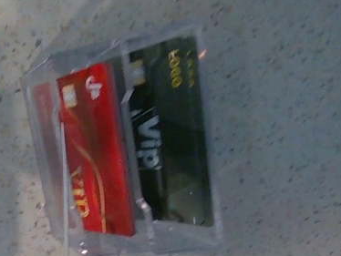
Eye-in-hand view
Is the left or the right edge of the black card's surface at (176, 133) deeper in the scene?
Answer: the left edge
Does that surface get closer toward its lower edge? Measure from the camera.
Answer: no
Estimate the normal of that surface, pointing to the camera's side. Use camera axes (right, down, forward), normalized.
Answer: [-0.45, 0.12, -0.89]
